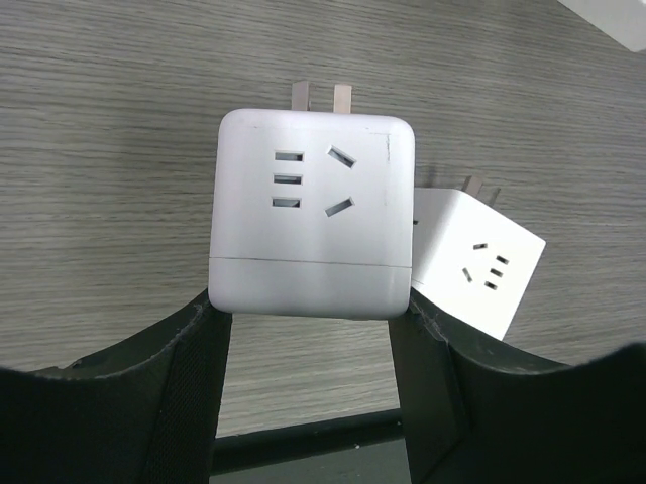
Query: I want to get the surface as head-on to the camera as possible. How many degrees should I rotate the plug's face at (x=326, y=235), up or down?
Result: turn it 2 degrees up
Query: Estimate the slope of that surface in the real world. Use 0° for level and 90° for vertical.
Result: 19 degrees
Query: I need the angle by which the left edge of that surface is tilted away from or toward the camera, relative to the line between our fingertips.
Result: 0 degrees
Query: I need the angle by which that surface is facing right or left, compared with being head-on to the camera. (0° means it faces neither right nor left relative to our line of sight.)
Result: 1 degree right
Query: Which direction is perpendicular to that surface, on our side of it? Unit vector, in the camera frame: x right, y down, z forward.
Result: [0.00, 0.05, -1.00]
